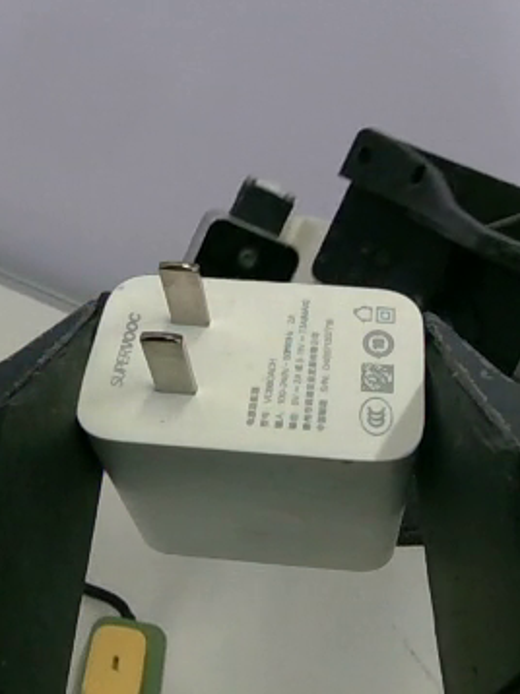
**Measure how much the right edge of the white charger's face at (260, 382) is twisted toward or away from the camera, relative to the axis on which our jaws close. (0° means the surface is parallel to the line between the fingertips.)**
2 degrees toward

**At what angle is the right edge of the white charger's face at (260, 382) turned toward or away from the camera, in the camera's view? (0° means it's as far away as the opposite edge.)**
5 degrees toward

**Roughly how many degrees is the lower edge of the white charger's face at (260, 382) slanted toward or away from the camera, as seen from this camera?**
30 degrees toward

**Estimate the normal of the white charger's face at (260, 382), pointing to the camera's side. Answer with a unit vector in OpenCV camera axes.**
[-0.08, -0.53, -0.84]

